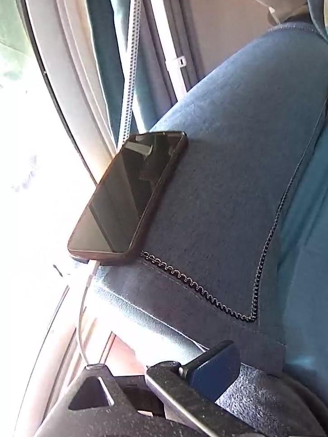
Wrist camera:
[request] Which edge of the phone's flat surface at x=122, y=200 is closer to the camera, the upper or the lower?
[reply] lower
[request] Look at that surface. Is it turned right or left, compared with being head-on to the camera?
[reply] left
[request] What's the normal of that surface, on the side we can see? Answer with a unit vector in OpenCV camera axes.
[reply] (-0.26, -0.66, -0.71)
